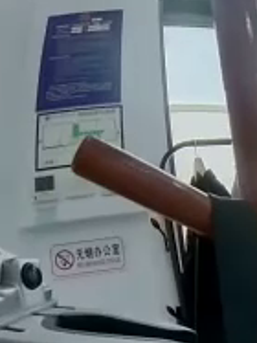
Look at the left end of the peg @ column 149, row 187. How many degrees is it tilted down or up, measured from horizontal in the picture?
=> up by 27 degrees
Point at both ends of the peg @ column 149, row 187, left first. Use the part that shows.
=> column 76, row 151 and column 216, row 221
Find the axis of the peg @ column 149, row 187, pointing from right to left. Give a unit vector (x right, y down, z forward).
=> [-0.89, -0.44, 0.07]
